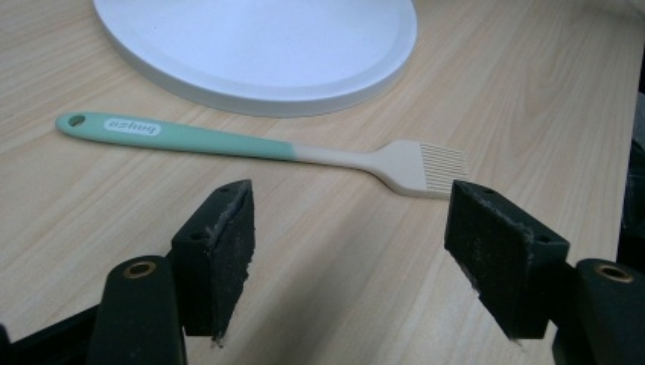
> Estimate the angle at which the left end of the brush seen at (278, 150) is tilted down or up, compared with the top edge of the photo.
8 degrees up.
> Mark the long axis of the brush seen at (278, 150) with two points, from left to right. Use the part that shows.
(57, 120) and (466, 175)
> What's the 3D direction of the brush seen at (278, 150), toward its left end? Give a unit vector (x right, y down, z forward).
(-0.98, -0.12, -0.16)
